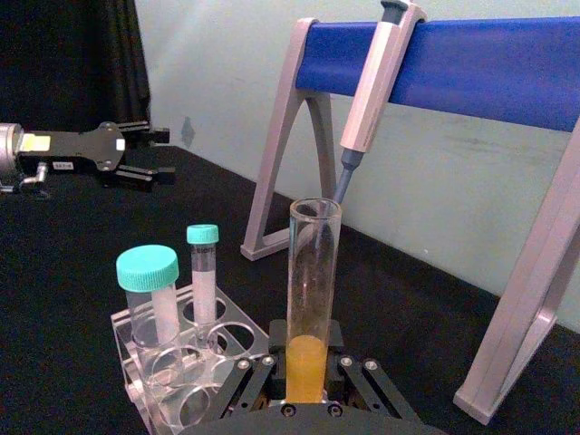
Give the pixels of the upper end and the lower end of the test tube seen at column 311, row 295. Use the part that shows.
column 320, row 198 and column 301, row 403
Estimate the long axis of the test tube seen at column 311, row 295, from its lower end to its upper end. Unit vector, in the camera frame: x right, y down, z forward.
x=0.05, y=-0.91, z=-0.42
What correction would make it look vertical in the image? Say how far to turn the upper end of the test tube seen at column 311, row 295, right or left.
turn it 5 deg left
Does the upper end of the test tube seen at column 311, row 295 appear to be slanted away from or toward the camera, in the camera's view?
toward the camera
